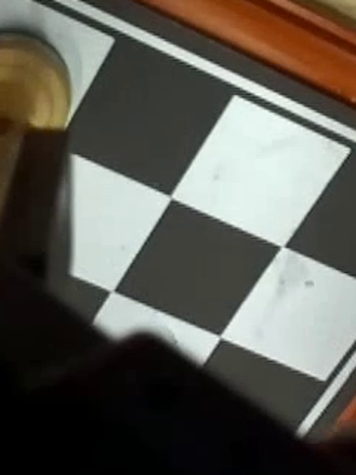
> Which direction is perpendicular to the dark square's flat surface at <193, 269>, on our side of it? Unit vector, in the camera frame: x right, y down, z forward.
[0.02, 0.55, -0.83]
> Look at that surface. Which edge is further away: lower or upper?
lower
